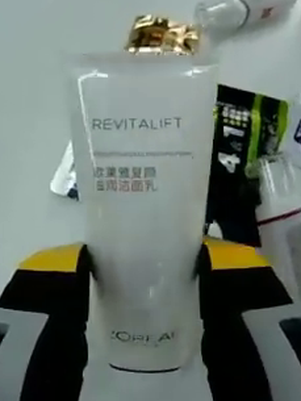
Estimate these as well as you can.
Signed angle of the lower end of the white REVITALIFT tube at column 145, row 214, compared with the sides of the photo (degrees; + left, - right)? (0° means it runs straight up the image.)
0
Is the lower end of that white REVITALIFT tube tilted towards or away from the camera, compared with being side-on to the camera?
Away
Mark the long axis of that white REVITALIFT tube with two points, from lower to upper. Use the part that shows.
column 142, row 371 and column 145, row 52
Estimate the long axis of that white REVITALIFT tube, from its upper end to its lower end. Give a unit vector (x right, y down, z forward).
x=-0.01, y=0.90, z=0.43
